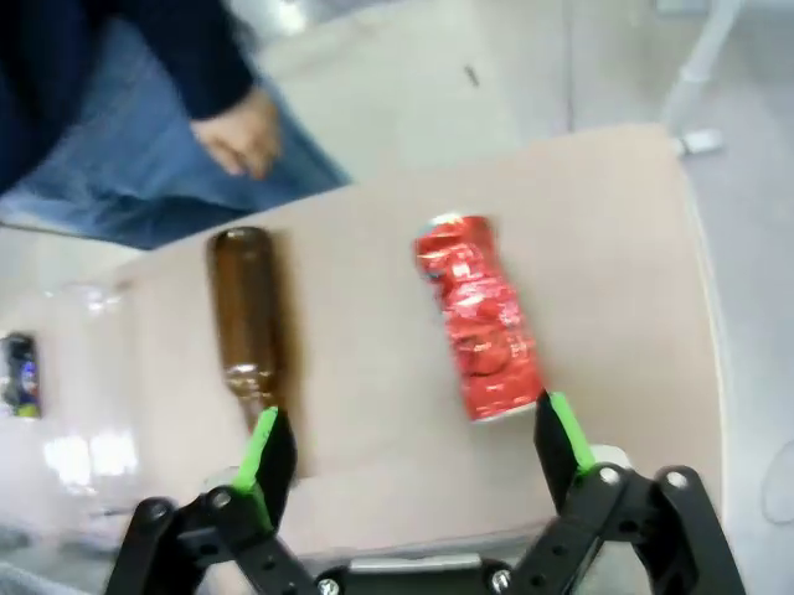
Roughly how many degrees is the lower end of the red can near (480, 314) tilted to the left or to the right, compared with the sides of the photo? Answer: right by 21°
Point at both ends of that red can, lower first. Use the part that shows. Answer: (517, 413) and (440, 216)
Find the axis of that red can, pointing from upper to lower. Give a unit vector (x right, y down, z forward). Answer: [0.33, 0.92, -0.22]
